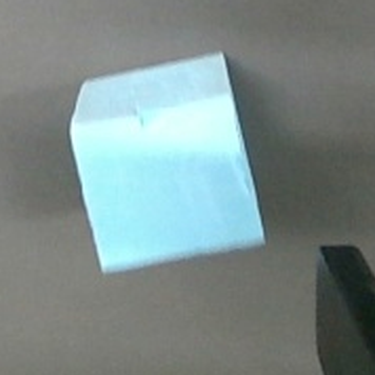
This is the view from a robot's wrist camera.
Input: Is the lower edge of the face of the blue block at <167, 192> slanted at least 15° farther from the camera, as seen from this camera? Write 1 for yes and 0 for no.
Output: 1
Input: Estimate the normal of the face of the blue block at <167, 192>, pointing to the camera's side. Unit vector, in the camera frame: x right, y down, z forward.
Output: x=-0.03, y=0.41, z=-0.91
